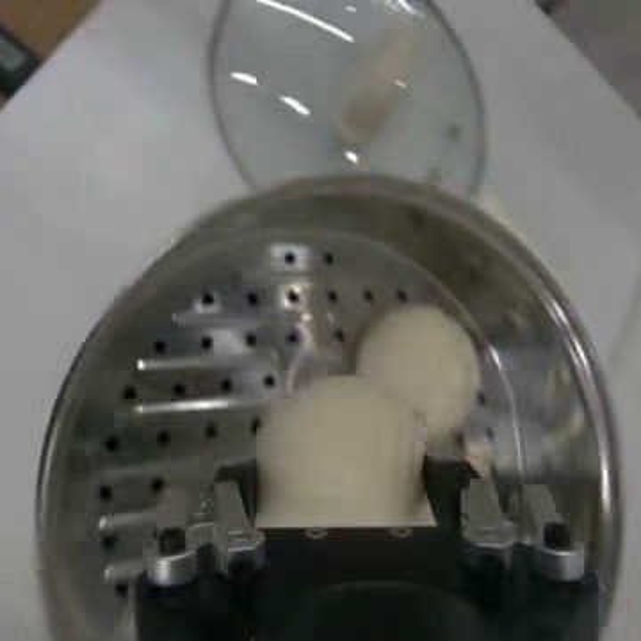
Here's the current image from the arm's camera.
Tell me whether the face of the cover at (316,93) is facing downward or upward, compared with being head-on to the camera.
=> Up.
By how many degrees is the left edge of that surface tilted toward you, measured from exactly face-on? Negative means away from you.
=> 27
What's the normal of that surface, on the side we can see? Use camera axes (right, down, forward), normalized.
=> (0.41, -0.15, -0.90)
